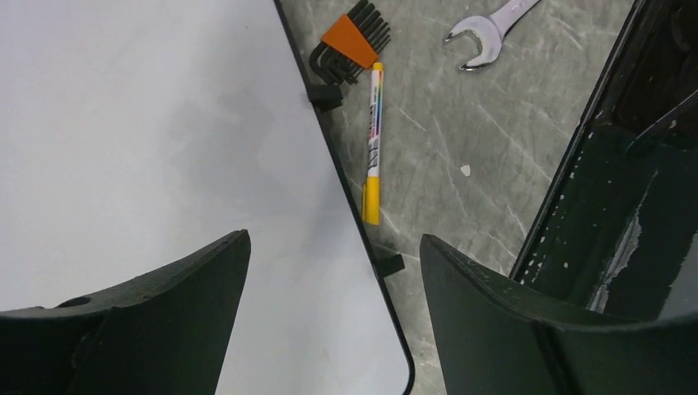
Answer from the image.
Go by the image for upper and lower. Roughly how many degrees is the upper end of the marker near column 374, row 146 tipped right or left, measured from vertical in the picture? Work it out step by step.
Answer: Ends: upper column 378, row 62; lower column 370, row 224
Result: 3° right
